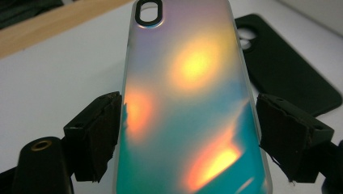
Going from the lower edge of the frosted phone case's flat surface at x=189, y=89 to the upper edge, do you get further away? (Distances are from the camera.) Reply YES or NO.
YES
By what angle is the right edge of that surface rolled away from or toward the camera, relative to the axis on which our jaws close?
Away from the camera by 1°
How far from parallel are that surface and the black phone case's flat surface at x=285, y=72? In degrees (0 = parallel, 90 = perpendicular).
5°
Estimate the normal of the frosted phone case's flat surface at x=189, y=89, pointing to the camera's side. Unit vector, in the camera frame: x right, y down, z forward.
x=0.01, y=-0.40, z=-0.92
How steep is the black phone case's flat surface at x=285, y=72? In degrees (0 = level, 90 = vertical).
2°
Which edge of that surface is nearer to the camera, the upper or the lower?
The lower edge
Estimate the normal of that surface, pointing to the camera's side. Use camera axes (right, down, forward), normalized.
x=-0.02, y=-0.47, z=-0.88
